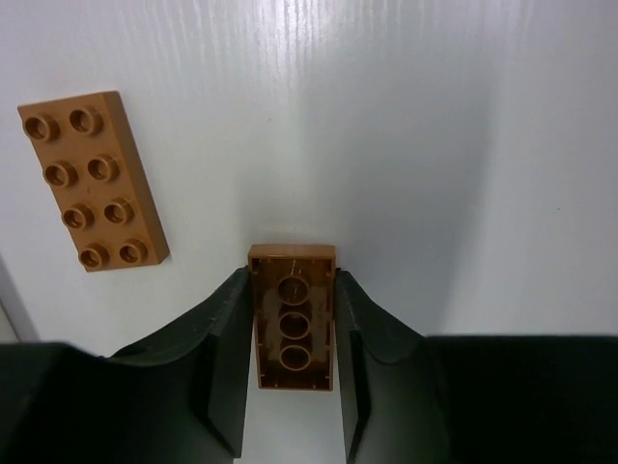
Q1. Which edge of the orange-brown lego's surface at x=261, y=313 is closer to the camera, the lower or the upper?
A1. the upper edge

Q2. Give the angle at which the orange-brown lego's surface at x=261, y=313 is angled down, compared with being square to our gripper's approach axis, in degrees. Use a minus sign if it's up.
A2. -29

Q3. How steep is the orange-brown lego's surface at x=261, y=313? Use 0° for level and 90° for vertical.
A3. 2 deg

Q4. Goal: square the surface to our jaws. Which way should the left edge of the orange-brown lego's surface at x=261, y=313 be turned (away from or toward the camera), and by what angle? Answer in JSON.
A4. {"turn": "toward", "degrees": 3}

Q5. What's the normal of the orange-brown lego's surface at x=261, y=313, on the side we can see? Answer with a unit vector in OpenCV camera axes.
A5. [-0.06, 0.36, -0.93]

